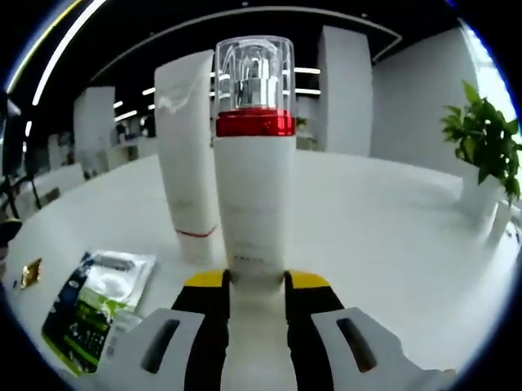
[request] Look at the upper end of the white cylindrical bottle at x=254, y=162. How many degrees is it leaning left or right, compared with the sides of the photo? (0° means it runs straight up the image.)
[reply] left by 2°
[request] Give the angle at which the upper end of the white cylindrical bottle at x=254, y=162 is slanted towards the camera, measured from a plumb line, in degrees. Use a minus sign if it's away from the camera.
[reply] -4
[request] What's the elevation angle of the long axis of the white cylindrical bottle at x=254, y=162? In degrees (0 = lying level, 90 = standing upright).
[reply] 85°
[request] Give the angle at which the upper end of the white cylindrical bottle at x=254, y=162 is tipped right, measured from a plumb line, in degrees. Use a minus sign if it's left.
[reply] -1
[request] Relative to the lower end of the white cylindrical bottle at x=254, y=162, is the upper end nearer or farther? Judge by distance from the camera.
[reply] nearer
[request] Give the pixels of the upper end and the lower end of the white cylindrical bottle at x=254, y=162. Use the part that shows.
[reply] x=250, y=36 and x=259, y=290
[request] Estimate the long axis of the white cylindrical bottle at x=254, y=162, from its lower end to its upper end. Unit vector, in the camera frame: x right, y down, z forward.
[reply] x=-0.02, y=-0.94, z=-0.33
